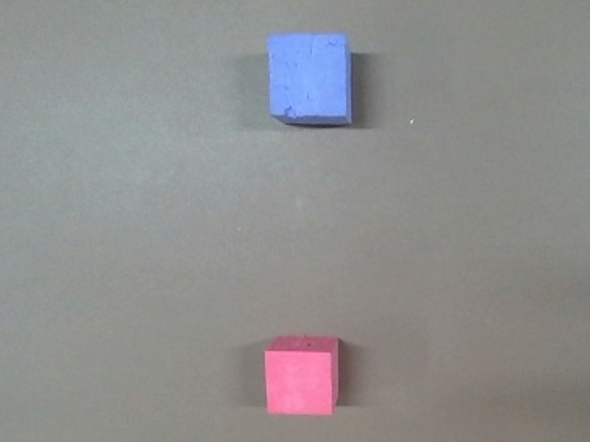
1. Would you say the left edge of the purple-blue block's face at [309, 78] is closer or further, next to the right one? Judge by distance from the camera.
Further.
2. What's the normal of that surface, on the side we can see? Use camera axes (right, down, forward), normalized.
x=-0.17, y=0.04, z=-0.99
